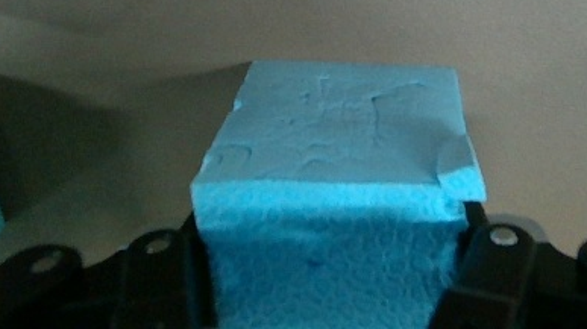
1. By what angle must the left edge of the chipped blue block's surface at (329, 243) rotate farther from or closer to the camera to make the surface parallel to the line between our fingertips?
0 degrees.
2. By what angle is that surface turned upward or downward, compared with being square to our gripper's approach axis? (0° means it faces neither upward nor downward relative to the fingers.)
7 degrees downward.
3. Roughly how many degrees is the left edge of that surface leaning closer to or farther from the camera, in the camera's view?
4 degrees farther from the camera.
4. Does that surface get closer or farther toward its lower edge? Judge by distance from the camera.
Farther.
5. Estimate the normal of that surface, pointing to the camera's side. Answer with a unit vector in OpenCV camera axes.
[-0.12, 0.53, -0.84]
